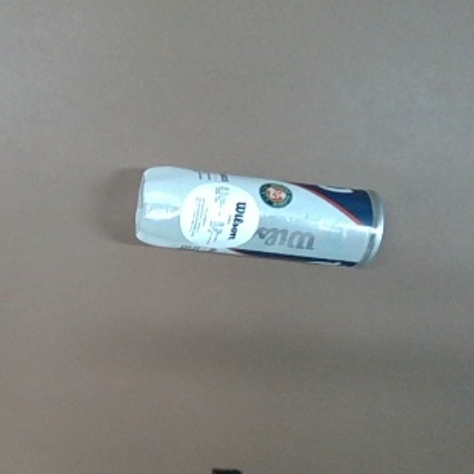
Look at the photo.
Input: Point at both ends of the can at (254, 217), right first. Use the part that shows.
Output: (383, 233) and (137, 203)
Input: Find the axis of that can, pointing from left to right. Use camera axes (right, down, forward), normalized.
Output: x=0.96, y=0.13, z=0.24
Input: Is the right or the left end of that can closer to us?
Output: The left end
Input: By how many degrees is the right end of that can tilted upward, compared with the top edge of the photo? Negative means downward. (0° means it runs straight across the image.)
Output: -7
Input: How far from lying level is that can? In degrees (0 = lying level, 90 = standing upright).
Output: 0 degrees
